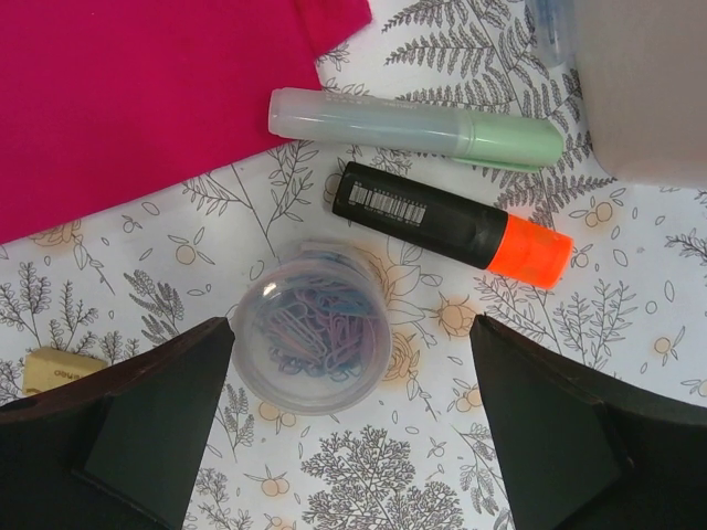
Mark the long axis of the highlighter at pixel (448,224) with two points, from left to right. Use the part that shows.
(339,184) and (565,267)
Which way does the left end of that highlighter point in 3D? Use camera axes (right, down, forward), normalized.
[-0.94, -0.33, -0.05]
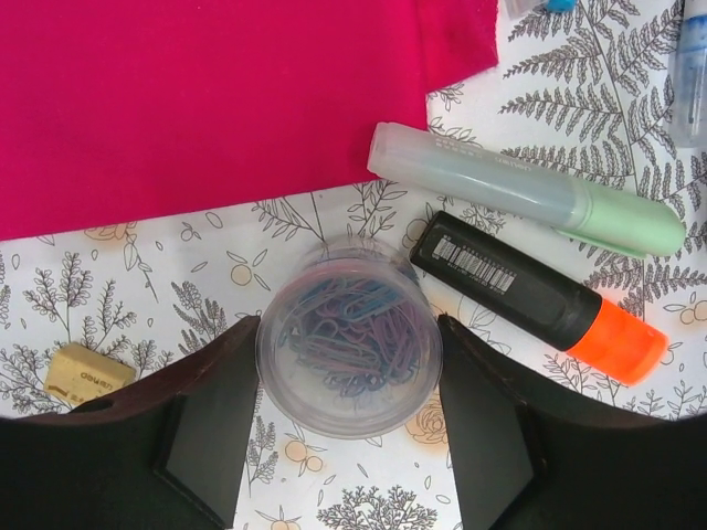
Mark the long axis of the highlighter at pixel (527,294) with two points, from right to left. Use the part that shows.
(654,367) and (421,234)
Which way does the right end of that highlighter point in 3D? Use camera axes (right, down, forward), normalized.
[0.87, 0.49, 0.02]
